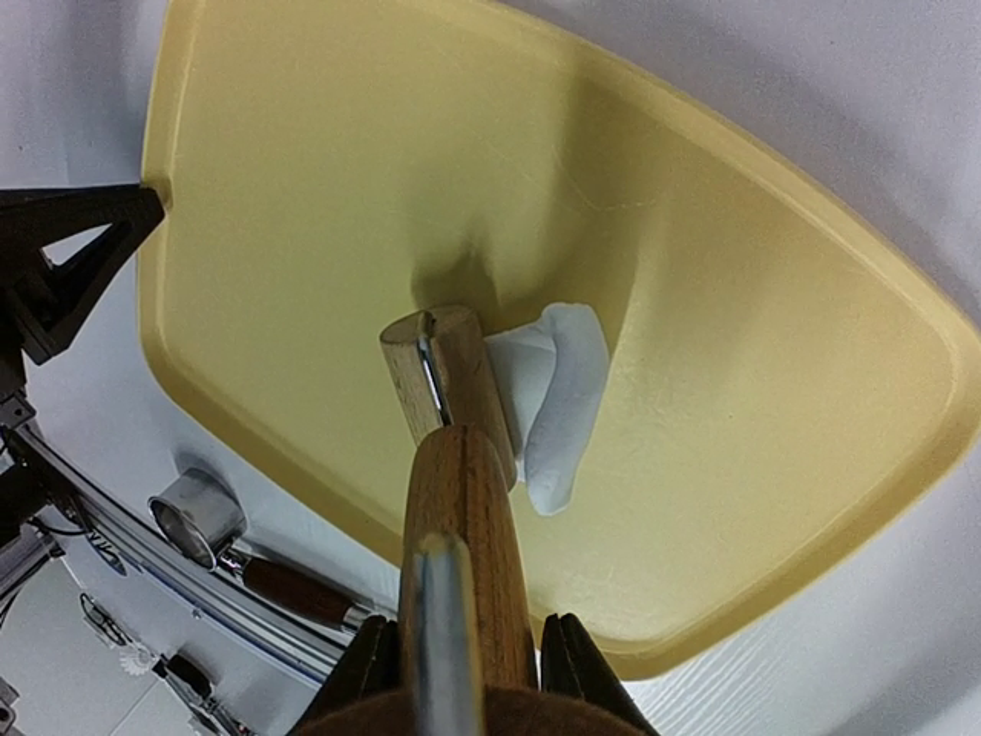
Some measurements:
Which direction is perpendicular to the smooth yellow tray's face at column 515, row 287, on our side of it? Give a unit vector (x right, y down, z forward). x=-0.36, y=0.47, z=-0.81
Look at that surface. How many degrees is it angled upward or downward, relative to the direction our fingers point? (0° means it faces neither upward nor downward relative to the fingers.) down by 4 degrees
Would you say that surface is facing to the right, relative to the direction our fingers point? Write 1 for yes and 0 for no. 0
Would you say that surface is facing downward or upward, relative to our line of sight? down
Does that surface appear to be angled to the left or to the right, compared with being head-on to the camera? left
